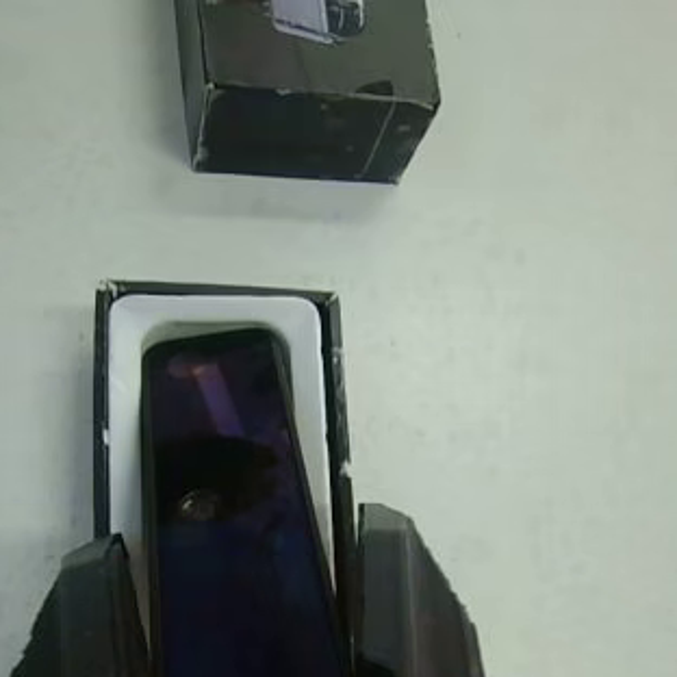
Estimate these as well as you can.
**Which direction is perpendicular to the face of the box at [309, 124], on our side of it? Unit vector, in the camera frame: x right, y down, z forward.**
[0.09, 0.89, -0.45]

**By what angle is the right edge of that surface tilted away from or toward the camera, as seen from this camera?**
7 degrees away

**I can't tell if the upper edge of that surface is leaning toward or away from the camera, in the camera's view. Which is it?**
toward

